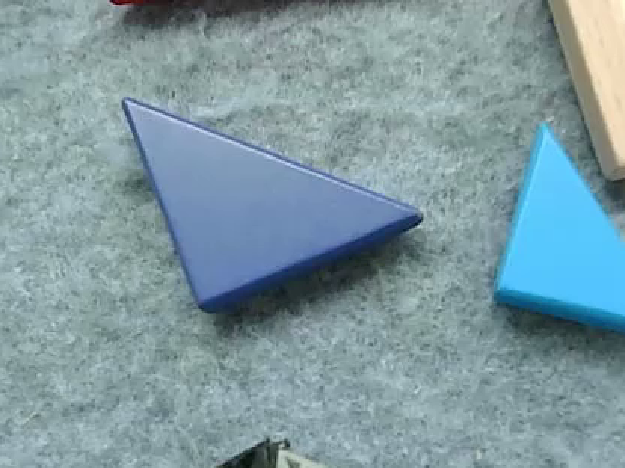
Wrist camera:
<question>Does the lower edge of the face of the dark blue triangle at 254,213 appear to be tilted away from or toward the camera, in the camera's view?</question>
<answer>Toward</answer>
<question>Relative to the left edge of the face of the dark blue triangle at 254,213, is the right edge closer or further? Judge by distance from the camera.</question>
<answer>Closer</answer>
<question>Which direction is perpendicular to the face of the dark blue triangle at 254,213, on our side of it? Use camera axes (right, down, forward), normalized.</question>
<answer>[-0.12, -0.26, -0.96]</answer>
